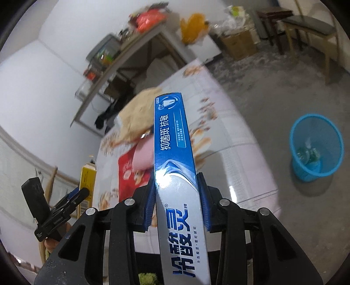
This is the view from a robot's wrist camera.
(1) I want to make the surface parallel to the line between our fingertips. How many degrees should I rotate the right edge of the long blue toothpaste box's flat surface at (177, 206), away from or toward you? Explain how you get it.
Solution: Normal (right, down, forward): (-0.18, -0.57, -0.80)
Line between the fingertips: (1.00, 0.00, -0.03)
Result: Turn it 9 degrees away from me
